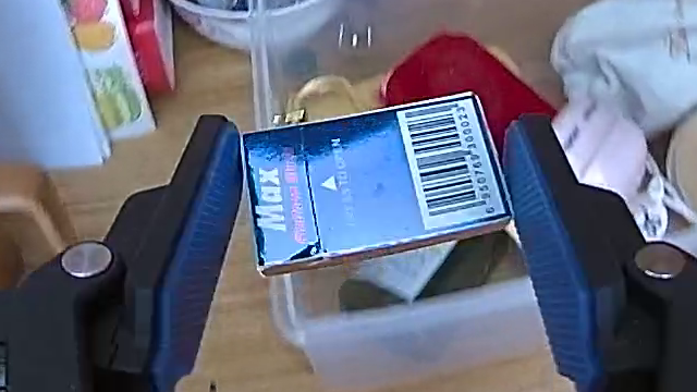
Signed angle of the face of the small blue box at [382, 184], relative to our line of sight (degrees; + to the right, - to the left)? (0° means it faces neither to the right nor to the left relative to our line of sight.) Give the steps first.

Normal (right, down, forward): [-0.10, -0.39, -0.91]
Result: -3

